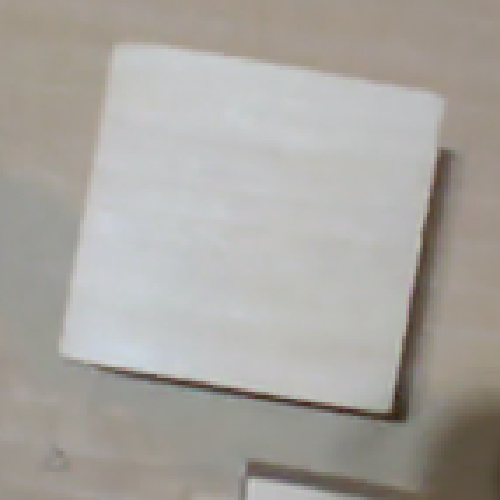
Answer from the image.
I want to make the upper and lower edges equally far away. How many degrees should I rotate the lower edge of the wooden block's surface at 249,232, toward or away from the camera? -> Turn it away from the camera by 5°.
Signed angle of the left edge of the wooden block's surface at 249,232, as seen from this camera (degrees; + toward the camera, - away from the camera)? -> 0
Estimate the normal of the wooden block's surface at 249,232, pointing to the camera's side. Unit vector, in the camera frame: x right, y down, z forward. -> x=0.00, y=-0.08, z=-1.00
